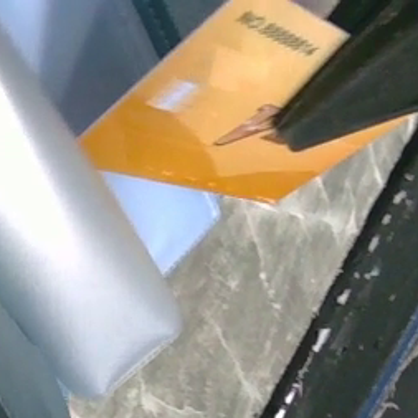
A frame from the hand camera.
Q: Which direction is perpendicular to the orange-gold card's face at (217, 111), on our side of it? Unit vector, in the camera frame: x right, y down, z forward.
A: x=0.34, y=0.85, z=-0.40
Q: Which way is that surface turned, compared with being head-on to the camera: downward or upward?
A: Downward.
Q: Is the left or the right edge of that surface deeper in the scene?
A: The right edge.
